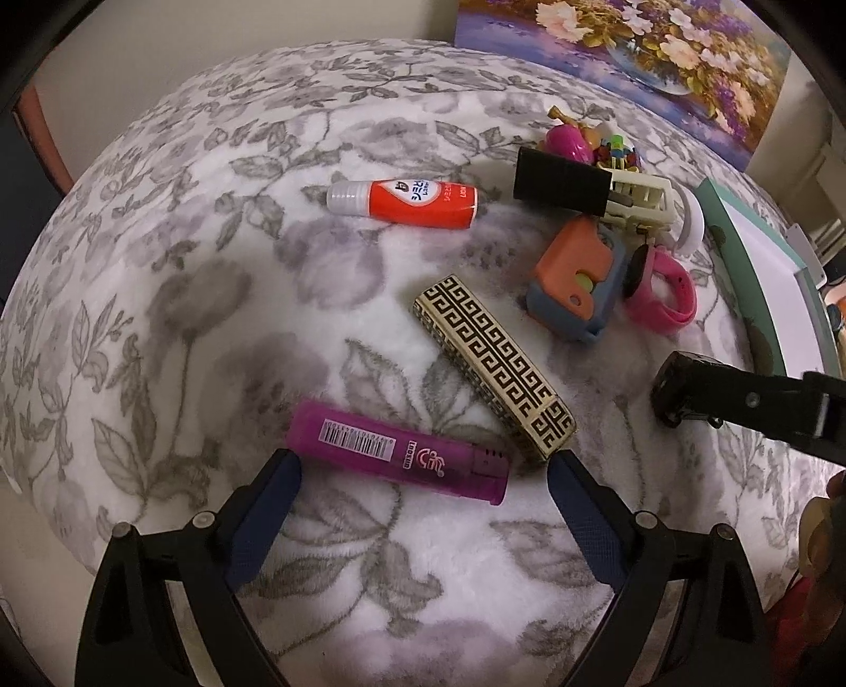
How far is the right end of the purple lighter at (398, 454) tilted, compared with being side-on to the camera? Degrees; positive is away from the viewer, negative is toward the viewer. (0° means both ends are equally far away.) -2
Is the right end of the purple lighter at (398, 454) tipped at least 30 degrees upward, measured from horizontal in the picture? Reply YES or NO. NO
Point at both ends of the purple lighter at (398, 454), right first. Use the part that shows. (509, 478) and (290, 423)
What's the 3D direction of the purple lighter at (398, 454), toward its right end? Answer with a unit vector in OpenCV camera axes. (0.97, 0.24, -0.04)
